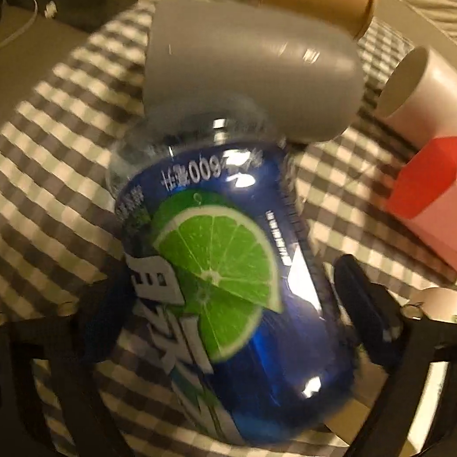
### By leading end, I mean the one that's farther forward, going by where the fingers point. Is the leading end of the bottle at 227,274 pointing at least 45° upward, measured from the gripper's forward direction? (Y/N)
Y

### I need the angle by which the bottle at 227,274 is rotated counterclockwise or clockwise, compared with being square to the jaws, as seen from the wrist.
20° counterclockwise

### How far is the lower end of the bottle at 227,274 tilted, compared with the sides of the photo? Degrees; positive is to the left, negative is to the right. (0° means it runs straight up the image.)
-17

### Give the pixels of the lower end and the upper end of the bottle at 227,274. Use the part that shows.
285,440 and 179,100

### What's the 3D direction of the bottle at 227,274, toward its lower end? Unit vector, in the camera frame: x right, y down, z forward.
(0.28, 0.95, -0.13)

